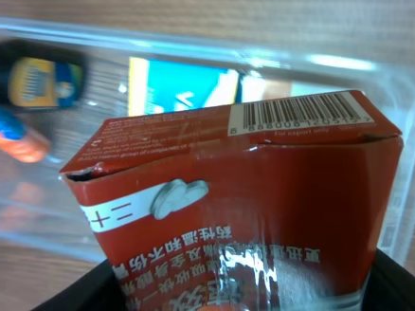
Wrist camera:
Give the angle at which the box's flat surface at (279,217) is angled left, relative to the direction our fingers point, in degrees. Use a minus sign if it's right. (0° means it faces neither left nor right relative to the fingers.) 7
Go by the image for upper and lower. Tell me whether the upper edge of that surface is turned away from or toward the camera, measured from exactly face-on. toward
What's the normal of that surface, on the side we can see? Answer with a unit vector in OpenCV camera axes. [-0.24, 0.43, -0.87]
